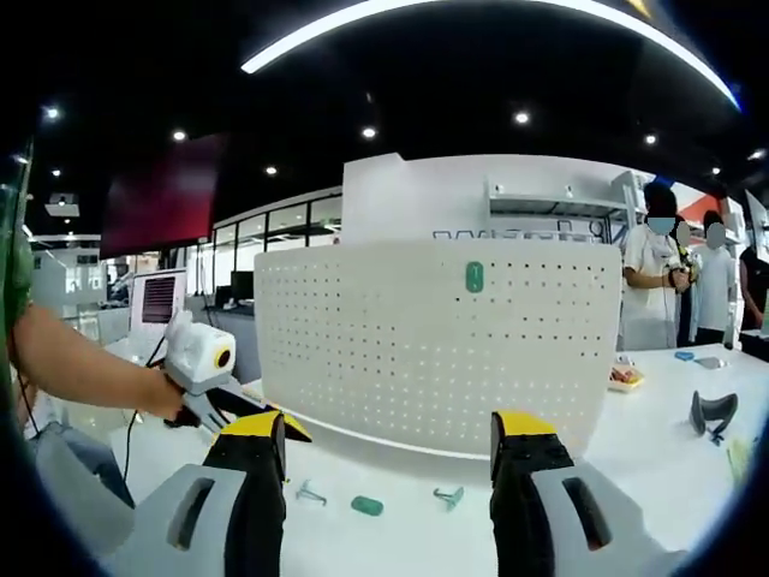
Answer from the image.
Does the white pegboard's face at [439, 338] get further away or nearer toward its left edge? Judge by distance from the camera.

further away

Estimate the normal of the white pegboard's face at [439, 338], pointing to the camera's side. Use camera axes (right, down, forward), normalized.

x=-0.39, y=0.04, z=-0.92

